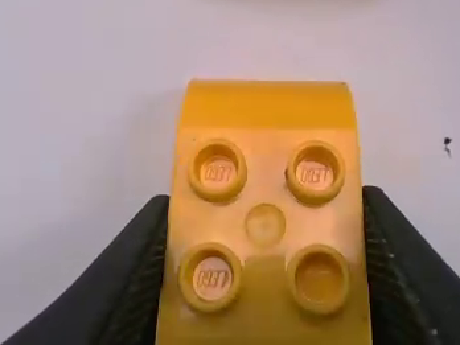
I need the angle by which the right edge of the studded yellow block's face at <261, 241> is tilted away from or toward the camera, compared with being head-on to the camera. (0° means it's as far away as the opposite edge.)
toward by 1 degree

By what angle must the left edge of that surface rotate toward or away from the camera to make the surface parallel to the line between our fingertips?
turn it toward the camera by 1 degree

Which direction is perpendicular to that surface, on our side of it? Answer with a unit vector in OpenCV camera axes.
[-0.07, -0.19, -0.98]

